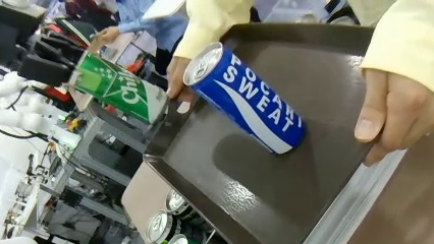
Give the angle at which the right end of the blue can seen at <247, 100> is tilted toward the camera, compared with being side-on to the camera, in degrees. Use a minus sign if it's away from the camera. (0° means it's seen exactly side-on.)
-24
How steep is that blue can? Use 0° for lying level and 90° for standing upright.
83°.
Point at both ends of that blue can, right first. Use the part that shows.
<297, 146> and <194, 56>
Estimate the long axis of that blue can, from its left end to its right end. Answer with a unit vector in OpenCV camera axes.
(0.72, 0.58, 0.37)
